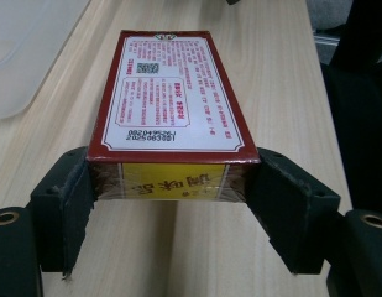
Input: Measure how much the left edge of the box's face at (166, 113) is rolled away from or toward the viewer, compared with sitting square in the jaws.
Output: 1° away from the viewer
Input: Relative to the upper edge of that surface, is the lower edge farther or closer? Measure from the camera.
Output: closer
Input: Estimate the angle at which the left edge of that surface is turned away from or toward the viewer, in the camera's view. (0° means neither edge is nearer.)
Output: 3° toward the viewer
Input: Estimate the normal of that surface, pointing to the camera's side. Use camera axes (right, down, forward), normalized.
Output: [0.10, -0.68, -0.72]
